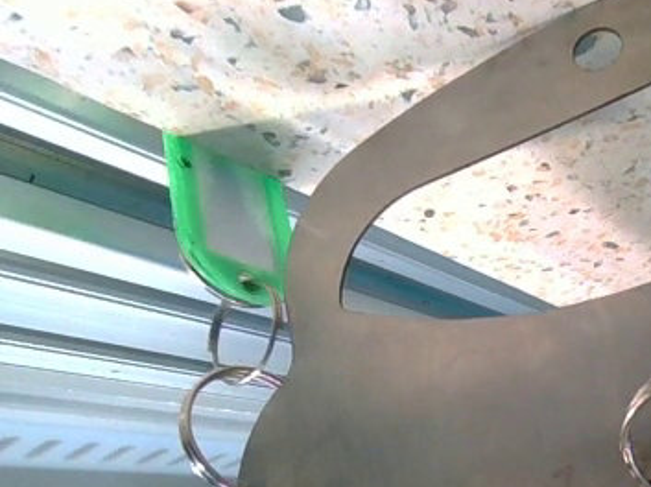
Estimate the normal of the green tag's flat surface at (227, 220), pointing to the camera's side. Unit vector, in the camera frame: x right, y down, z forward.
[0.69, -0.17, -0.70]

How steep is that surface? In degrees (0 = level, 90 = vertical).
73°

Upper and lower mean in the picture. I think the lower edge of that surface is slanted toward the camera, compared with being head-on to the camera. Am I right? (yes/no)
yes

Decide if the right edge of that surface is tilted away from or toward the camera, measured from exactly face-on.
away

